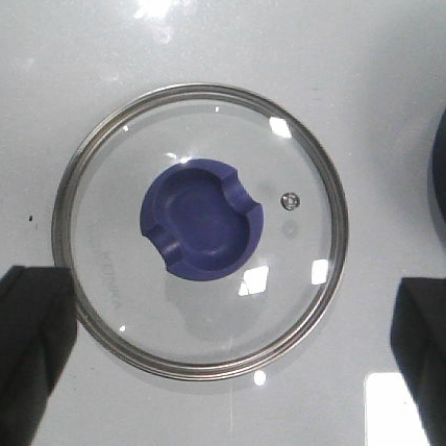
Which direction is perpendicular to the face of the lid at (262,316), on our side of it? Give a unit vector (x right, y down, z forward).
(0.03, -0.05, -1.00)
